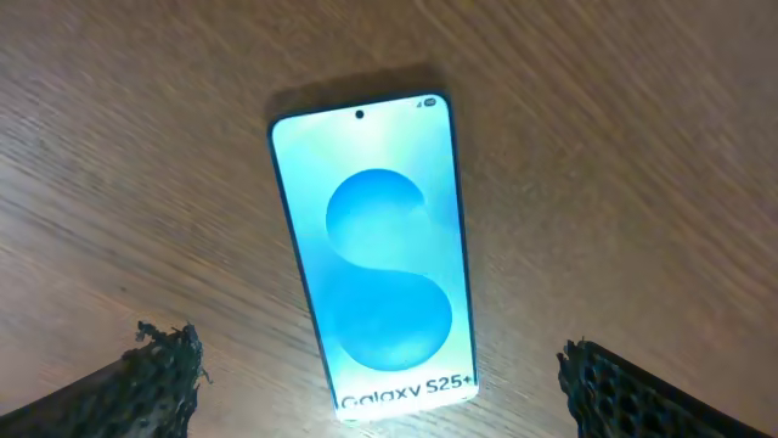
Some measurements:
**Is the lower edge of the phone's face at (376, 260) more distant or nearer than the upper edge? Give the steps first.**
Normal (right, down, forward): (0.11, 0.30, -0.95)
Result: more distant

